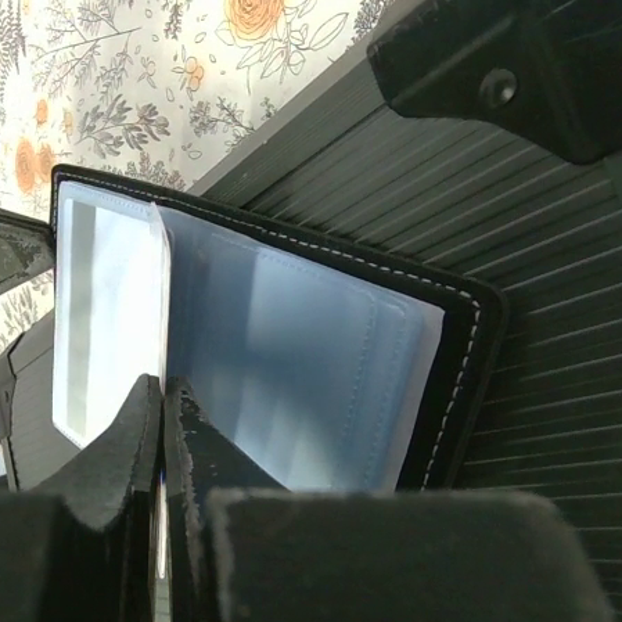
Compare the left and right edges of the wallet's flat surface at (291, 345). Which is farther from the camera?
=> the left edge
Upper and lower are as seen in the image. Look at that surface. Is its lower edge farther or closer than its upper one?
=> farther
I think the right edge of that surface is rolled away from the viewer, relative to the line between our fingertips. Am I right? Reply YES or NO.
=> NO
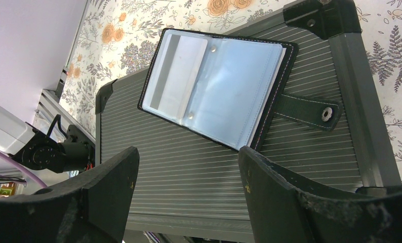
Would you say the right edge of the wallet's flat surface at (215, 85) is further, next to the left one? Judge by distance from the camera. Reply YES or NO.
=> NO
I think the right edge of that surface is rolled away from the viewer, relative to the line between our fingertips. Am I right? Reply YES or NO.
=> NO
